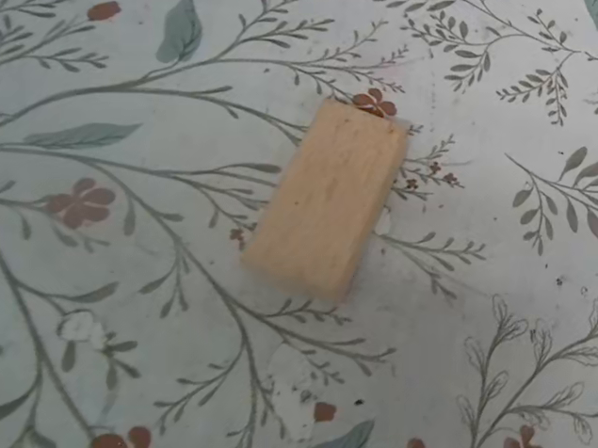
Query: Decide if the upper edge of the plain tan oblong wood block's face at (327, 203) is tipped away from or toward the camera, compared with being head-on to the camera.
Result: away
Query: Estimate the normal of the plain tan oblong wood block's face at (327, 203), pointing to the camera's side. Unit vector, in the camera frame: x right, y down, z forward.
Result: x=-0.14, y=-0.39, z=-0.91
